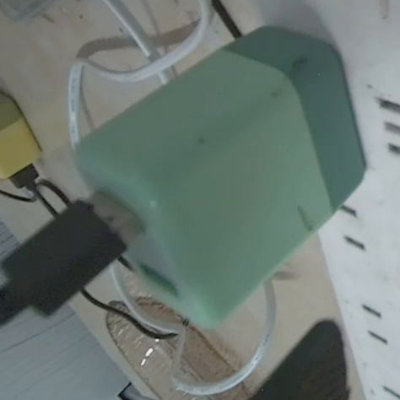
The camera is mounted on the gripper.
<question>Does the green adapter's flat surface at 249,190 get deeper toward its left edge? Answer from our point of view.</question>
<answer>No.</answer>
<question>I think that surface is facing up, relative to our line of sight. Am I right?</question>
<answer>No.</answer>
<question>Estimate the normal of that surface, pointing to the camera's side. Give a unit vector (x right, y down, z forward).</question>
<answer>[0.52, 0.40, -0.76]</answer>
